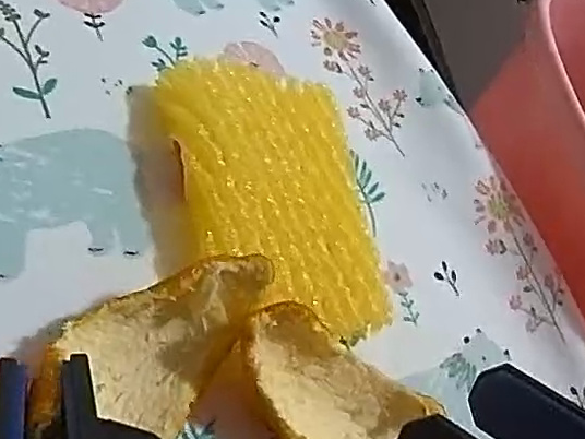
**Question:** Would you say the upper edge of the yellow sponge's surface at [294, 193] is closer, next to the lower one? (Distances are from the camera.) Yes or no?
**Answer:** no

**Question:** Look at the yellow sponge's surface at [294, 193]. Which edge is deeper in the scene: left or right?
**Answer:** right

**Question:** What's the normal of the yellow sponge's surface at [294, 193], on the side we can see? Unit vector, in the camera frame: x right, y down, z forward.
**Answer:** (0.55, -0.44, -0.71)

